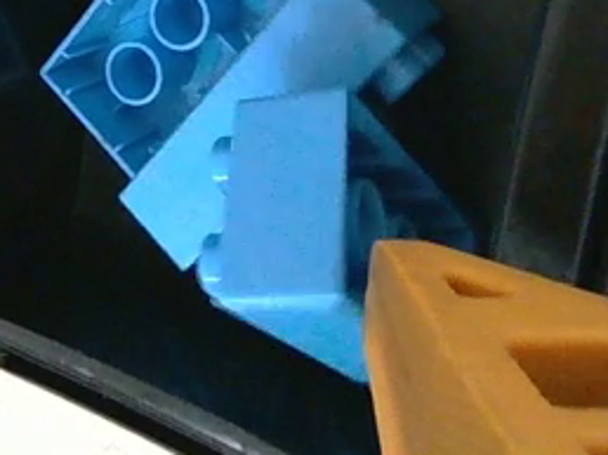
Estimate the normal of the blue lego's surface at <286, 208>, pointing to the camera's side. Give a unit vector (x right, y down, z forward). x=-0.27, y=-0.36, z=-0.89
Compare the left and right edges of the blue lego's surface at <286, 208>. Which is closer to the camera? The right edge.
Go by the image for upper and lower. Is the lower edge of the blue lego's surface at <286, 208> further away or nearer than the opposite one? Nearer.
